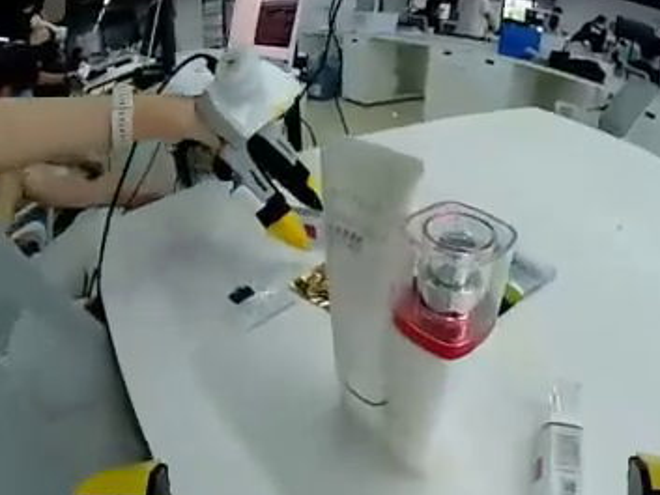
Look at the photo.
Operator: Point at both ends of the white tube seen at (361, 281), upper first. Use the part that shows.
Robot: (368, 139) and (357, 423)
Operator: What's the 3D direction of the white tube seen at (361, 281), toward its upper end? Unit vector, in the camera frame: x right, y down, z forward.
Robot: [-0.01, -0.86, -0.51]
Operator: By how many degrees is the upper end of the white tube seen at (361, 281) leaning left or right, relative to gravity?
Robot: 2 degrees right
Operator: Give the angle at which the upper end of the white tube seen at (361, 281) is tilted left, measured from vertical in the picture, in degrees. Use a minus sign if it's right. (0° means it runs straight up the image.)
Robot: -2
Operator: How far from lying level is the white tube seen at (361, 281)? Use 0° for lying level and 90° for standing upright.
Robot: 86 degrees
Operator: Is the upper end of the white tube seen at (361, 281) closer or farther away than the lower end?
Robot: closer
